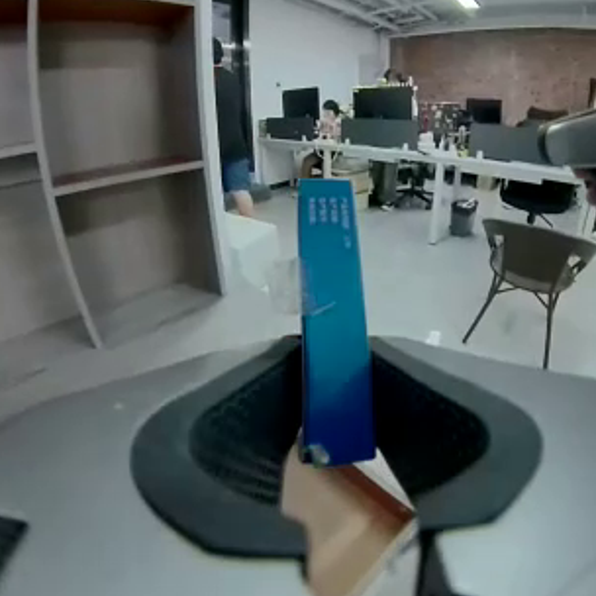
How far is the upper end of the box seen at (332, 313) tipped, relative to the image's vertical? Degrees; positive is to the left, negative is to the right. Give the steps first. Ends: upper (327, 177); lower (338, 465)
Result: 2
